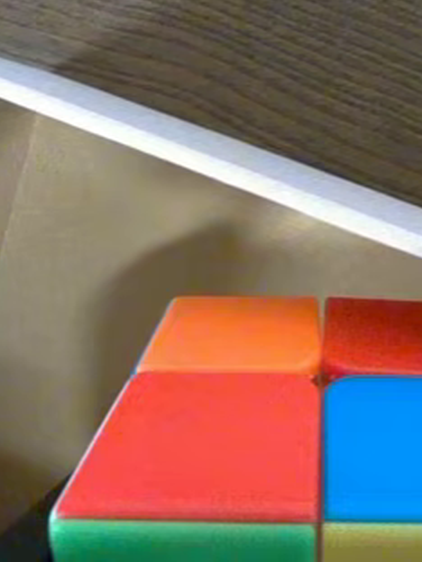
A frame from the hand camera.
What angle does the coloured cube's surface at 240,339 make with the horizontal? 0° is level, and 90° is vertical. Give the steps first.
Normal (right, down, forward): [-0.06, -0.91, -0.42]
Up: [-0.31, 0.17, -0.94]
Result: 75°.

